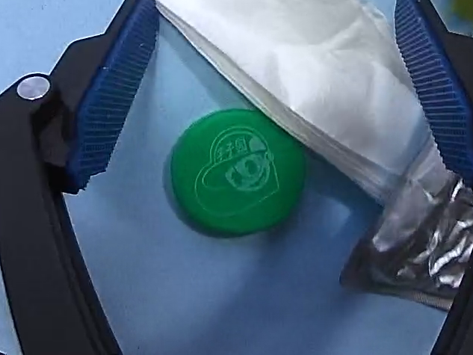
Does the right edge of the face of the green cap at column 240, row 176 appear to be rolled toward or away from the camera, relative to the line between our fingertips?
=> away
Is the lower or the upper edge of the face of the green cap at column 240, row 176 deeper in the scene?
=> lower
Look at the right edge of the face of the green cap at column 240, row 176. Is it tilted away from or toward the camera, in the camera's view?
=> away
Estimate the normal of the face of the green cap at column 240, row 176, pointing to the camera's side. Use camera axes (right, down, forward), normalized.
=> [0.23, 0.16, -0.96]
